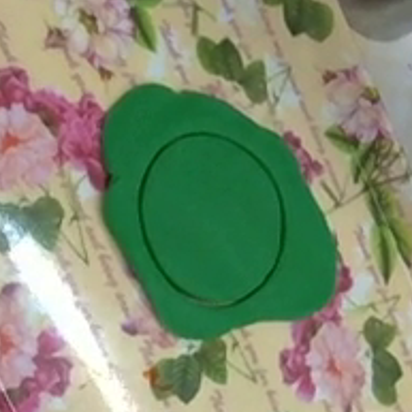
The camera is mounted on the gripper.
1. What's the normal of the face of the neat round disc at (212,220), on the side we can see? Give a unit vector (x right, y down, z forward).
(0.59, -0.19, -0.79)
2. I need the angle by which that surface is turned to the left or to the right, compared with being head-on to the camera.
right by 37 degrees
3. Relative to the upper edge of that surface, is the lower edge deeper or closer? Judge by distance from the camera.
closer
